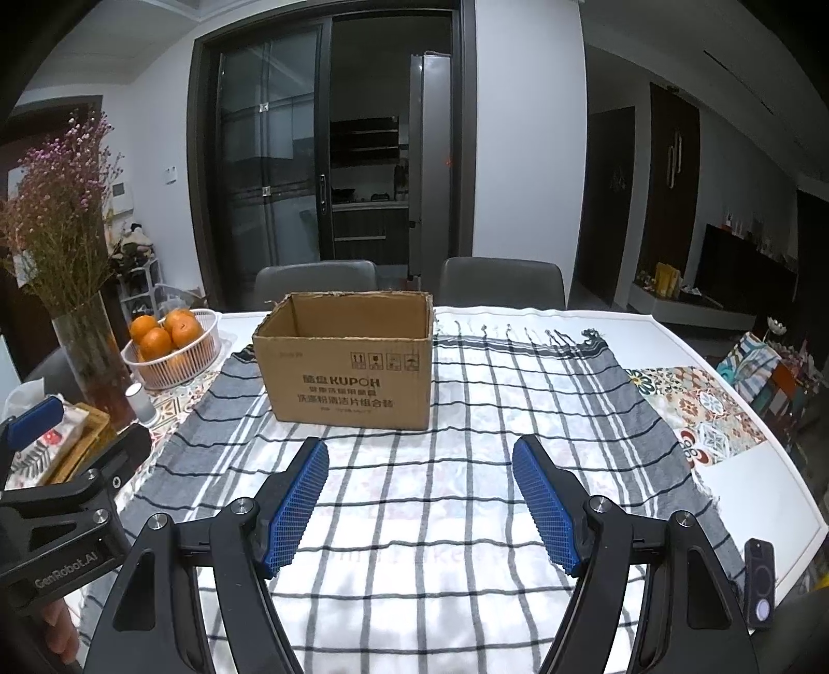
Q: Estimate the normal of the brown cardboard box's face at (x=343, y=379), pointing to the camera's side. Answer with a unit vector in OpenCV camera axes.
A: (-0.06, 0.51, -0.86)
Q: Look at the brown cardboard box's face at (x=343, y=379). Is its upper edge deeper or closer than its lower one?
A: closer
